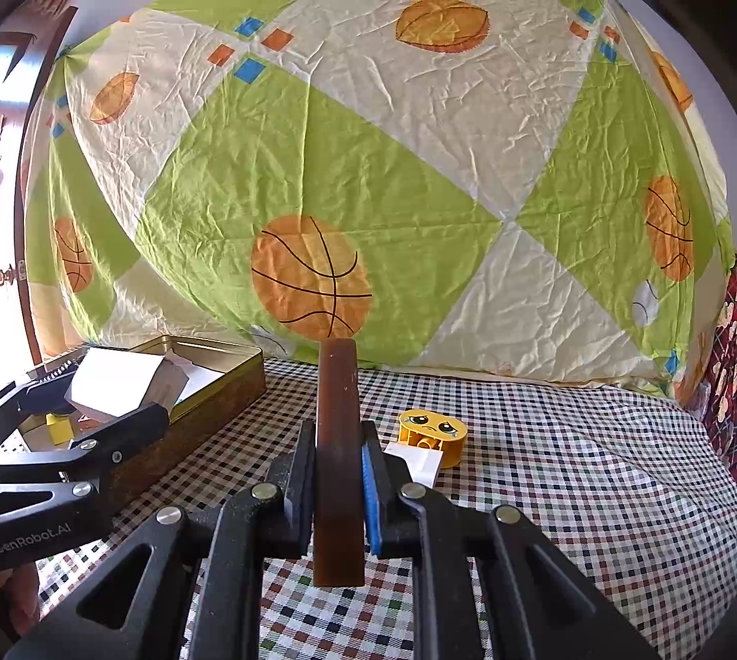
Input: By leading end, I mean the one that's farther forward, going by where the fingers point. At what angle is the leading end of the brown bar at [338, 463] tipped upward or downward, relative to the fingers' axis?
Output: 35° up
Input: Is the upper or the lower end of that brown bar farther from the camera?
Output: Upper
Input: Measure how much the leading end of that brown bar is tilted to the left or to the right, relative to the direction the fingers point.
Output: 0°
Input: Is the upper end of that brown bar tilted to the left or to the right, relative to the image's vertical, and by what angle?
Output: 1° left
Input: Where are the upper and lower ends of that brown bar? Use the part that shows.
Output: [336, 338] and [339, 586]
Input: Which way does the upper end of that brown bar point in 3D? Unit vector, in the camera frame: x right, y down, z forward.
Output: x=-0.08, y=-0.73, z=0.68
